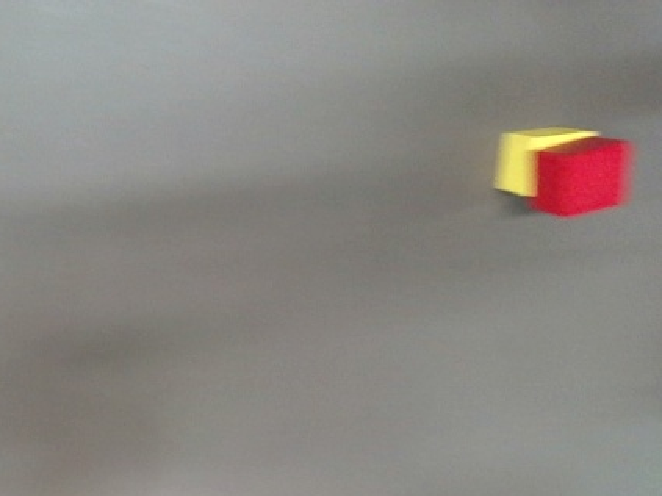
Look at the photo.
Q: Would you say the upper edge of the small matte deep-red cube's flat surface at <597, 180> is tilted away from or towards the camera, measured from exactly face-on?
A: towards
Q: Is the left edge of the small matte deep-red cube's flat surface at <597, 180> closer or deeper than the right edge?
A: closer
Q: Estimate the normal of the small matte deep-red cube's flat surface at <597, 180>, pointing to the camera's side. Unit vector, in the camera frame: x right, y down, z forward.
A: (0.33, 0.27, -0.90)
